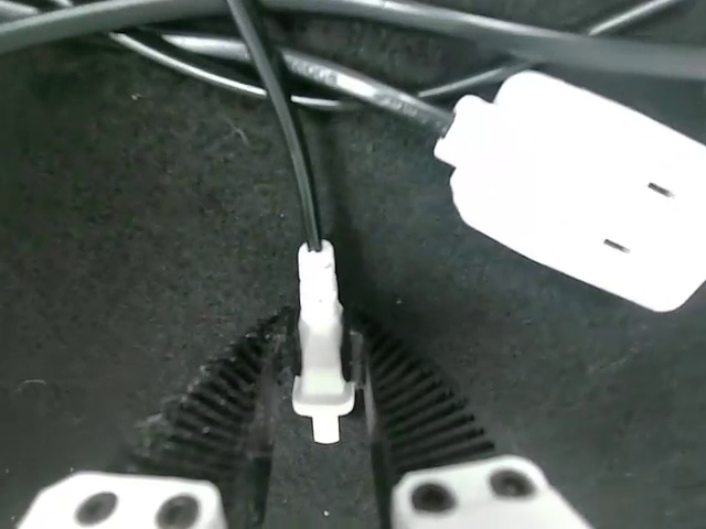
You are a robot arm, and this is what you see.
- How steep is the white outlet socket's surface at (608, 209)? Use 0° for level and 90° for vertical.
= 4°
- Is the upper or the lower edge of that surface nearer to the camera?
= upper
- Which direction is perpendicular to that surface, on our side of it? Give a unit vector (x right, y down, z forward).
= x=-0.07, y=0.46, z=-0.89
